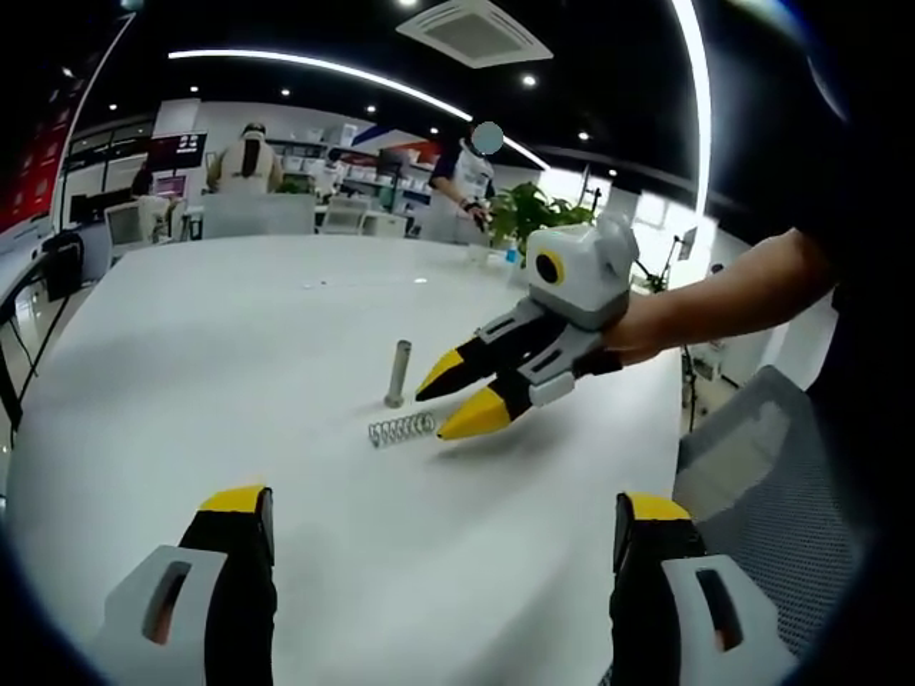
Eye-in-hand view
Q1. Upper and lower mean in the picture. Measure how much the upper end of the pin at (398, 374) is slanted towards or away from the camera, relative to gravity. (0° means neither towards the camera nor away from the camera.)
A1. 0°.

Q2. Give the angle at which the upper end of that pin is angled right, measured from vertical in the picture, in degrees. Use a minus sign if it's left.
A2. 10

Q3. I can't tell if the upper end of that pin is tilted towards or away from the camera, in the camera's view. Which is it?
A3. Towards the camera.

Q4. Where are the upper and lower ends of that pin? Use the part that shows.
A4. (405, 340) and (392, 408)

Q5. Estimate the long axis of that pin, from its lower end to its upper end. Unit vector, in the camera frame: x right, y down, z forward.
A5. [0.25, -0.88, -0.40]

